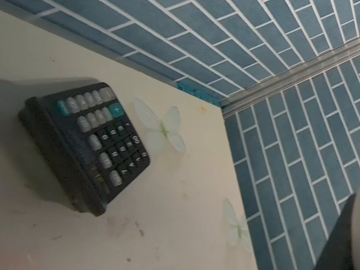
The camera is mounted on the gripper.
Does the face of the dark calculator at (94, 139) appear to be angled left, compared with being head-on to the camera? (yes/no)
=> No
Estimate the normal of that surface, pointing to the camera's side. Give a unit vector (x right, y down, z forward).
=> (0.84, -0.40, -0.35)
